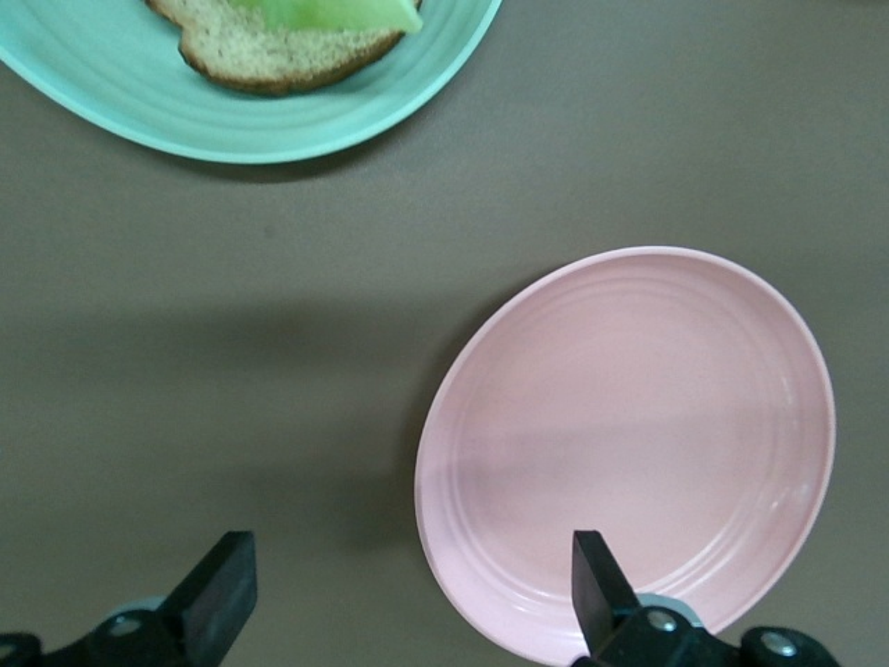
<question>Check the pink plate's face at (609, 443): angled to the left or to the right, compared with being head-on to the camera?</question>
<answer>Right</answer>
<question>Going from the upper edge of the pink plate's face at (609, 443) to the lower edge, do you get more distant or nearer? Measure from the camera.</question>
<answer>More distant</answer>
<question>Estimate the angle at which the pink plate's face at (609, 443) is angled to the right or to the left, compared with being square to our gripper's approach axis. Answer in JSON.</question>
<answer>{"direction": "right", "degrees": 10}</answer>
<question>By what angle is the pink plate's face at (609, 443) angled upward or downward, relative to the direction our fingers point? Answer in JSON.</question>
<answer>{"direction": "down", "degrees": 6}</answer>
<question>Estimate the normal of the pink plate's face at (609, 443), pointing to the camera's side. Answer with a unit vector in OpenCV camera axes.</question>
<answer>x=0.16, y=0.17, z=-0.97</answer>
